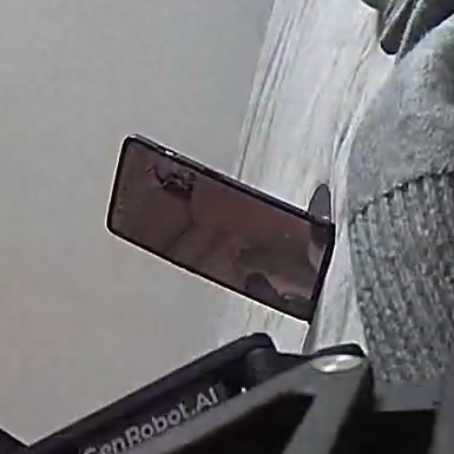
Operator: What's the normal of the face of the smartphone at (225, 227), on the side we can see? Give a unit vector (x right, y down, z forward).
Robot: x=-0.32, y=0.31, z=-0.89
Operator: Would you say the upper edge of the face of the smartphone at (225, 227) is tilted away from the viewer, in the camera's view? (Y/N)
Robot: N
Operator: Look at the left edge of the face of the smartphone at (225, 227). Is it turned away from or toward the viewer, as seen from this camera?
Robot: Away
